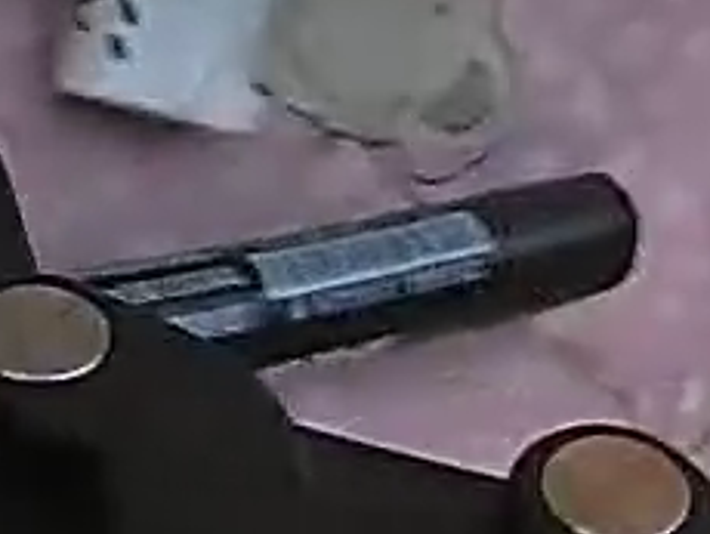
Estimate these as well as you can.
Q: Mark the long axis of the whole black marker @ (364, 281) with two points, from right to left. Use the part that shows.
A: (641, 231) and (84, 318)
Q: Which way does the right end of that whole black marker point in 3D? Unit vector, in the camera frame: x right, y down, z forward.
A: x=0.74, y=-0.09, z=0.67
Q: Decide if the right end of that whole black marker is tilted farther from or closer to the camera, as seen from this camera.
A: farther from the camera
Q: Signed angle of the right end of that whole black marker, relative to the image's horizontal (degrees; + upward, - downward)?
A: 9
